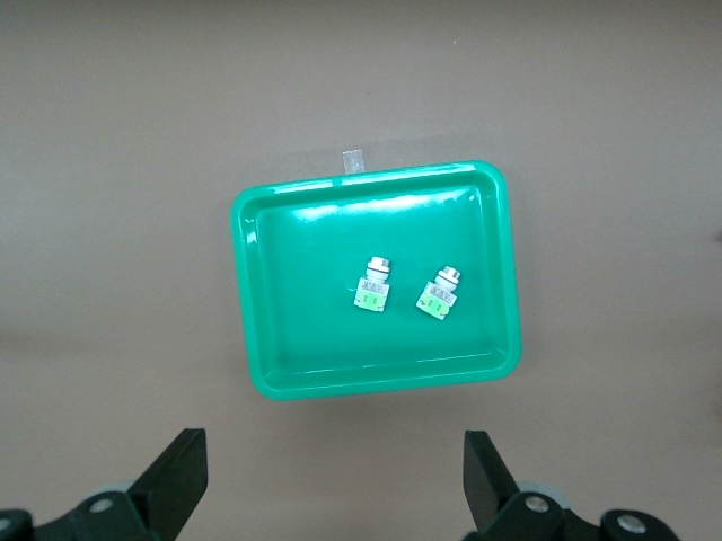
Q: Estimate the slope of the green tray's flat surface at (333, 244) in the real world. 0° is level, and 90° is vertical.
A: 0 degrees
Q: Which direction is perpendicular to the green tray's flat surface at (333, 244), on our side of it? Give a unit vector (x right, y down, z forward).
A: x=-0.04, y=0.05, z=-1.00
